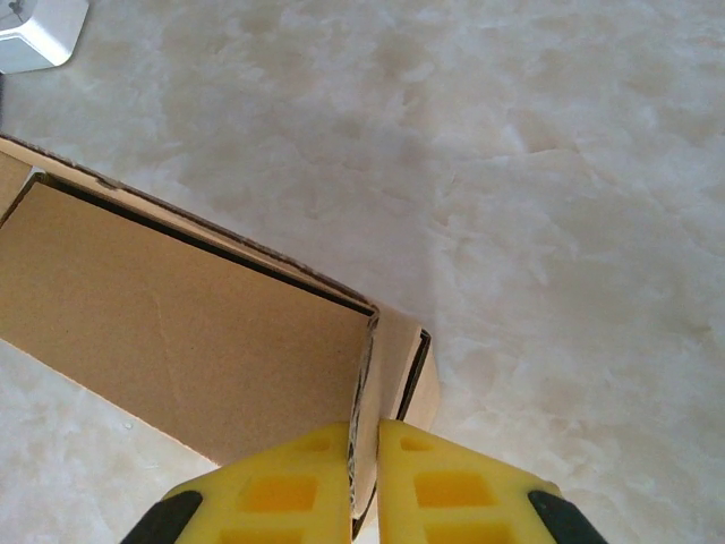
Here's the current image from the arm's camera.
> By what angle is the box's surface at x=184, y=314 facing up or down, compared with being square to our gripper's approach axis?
45° up
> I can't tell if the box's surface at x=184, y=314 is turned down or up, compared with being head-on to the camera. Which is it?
Up
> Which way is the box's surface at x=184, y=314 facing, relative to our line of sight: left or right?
Left
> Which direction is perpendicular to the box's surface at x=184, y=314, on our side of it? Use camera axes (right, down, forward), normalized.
(-0.16, -0.33, -0.93)
